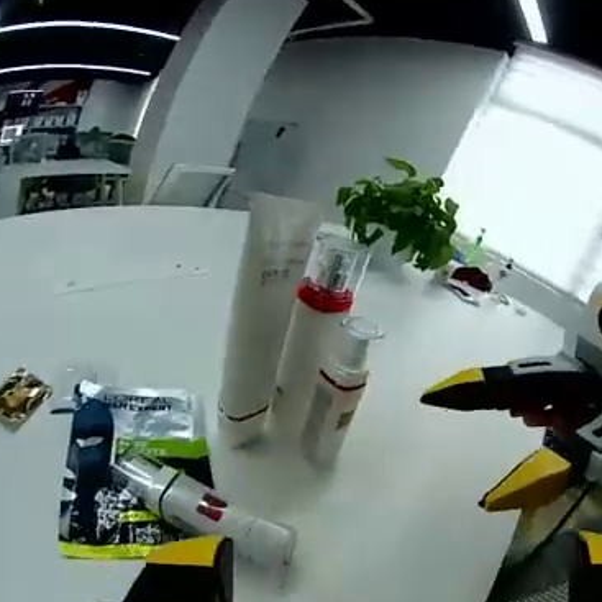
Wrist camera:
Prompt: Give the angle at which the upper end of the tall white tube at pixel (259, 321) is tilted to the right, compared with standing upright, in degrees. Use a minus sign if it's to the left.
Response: -2

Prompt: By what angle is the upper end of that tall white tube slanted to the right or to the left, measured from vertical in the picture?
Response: To the right by 11 deg.

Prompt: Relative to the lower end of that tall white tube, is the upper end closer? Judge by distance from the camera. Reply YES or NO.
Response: YES

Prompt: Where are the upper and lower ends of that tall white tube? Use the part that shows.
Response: (291, 198) and (241, 446)

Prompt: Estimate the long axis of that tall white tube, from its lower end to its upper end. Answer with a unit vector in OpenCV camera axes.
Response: (0.24, -0.91, -0.34)

